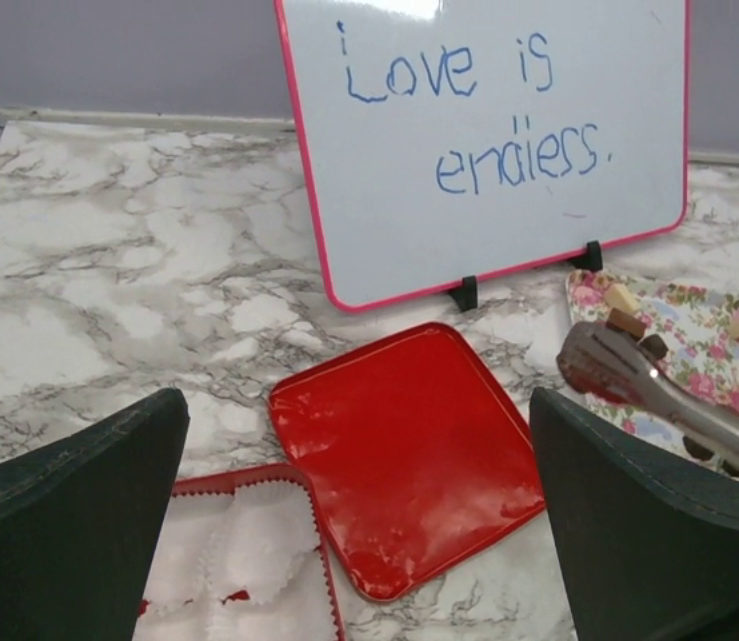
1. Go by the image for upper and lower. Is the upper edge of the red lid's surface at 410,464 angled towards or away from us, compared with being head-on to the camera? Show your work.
Normal (right, down, forward): [0.14, -0.57, -0.81]
Result: Away
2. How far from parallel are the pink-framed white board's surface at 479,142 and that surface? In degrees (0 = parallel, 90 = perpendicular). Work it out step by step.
Normal (right, down, forward): [0.37, 0.22, -0.91]
Other normal: [0.14, -0.57, -0.81]
Result: 49°
